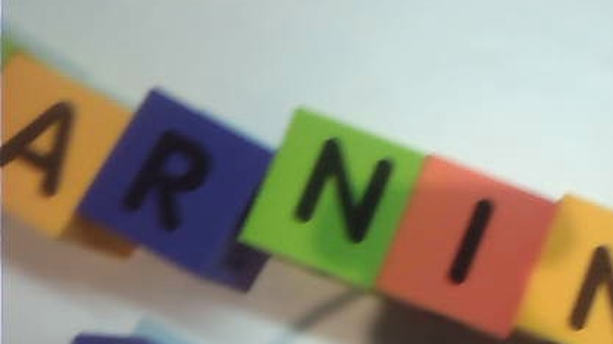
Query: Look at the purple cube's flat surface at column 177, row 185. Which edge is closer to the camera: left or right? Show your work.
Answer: Normal (right, down, forward): [-0.20, -0.25, -0.95]
Result: Right.
